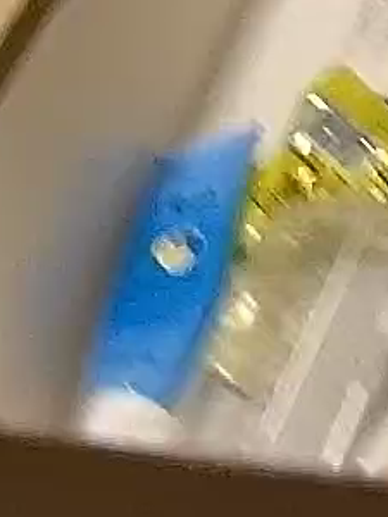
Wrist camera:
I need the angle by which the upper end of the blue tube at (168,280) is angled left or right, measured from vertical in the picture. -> right by 18 deg
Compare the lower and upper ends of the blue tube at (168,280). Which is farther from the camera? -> the upper end
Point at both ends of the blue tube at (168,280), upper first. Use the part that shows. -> (225,114) and (116,447)
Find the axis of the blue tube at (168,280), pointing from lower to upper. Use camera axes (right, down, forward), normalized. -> x=0.23, y=-0.70, z=0.68
